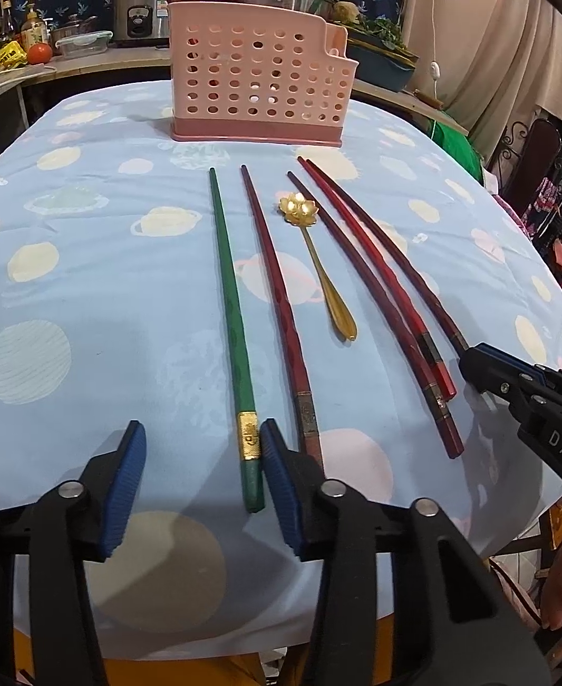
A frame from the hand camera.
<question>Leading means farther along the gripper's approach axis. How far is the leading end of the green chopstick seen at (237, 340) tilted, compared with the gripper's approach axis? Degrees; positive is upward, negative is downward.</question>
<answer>42</answer>
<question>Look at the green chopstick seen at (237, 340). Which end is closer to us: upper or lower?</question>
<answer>Lower</answer>
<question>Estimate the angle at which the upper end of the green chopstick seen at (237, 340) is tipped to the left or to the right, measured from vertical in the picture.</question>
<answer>Left by 7 degrees</answer>
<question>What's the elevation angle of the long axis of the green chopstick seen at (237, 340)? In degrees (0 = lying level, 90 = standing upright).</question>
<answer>1 degree</answer>
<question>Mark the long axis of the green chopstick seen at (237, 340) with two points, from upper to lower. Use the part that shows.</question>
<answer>(211, 169) and (255, 513)</answer>
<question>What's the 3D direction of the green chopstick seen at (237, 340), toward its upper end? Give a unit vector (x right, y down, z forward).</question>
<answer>(-0.18, -0.84, 0.51)</answer>
